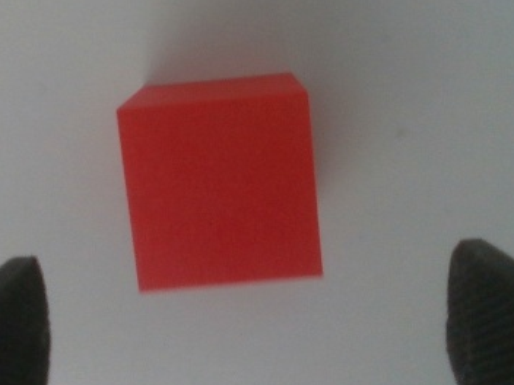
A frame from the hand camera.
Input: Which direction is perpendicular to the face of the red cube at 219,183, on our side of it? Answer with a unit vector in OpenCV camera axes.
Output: [0.02, 0.23, -0.97]
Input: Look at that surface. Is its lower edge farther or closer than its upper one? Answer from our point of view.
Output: Farther
